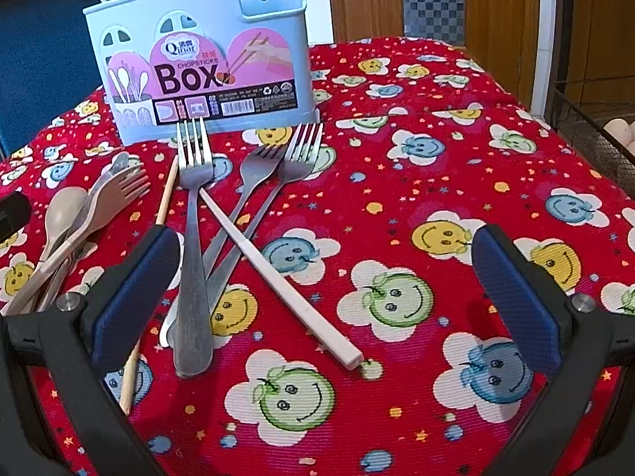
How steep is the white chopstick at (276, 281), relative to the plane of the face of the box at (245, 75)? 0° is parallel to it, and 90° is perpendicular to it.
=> 59 degrees
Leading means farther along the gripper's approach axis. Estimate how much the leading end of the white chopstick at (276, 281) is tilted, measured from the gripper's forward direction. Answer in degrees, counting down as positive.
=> 1
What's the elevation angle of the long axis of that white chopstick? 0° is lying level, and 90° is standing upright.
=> 7 degrees
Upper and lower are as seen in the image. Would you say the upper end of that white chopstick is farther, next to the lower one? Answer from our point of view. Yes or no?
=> Yes
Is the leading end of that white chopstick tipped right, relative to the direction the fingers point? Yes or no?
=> No
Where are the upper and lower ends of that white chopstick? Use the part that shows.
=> (200, 190) and (359, 364)
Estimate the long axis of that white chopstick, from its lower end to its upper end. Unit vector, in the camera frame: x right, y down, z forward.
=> x=-0.56, y=-0.44, z=0.70
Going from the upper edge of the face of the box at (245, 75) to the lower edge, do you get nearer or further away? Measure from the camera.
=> Further away
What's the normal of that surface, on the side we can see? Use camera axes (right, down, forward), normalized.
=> x=0.09, y=0.69, z=-0.72
